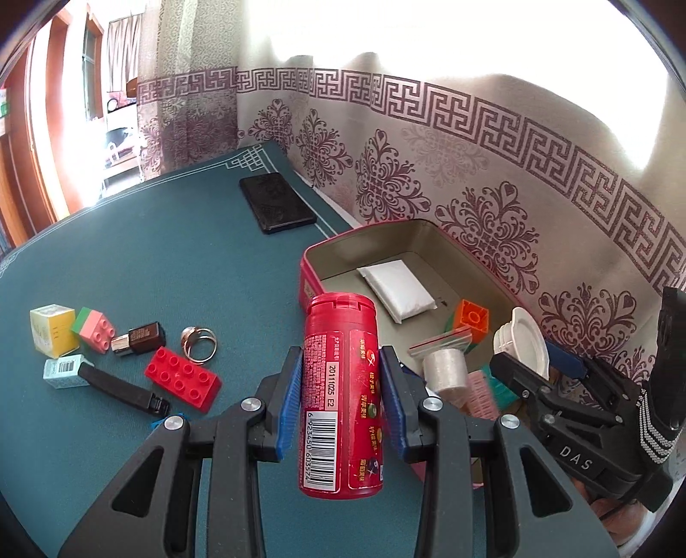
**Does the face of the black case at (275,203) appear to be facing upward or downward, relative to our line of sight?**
Up

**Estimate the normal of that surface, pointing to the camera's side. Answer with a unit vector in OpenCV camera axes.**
[0.14, -0.66, -0.73]

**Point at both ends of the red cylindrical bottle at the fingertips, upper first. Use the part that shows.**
(342,292) and (341,499)

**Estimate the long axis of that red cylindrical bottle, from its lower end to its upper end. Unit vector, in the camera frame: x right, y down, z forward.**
[0.00, -0.83, 0.56]

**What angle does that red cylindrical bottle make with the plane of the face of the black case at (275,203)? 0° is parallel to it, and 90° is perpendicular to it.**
8 degrees

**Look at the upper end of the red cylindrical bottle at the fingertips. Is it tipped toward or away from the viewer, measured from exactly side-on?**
Away

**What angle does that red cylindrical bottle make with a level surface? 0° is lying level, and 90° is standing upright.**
9 degrees

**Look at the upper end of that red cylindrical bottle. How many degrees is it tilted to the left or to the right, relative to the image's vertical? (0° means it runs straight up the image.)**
0 degrees

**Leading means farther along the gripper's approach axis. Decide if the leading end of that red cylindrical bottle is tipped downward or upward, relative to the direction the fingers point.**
Up

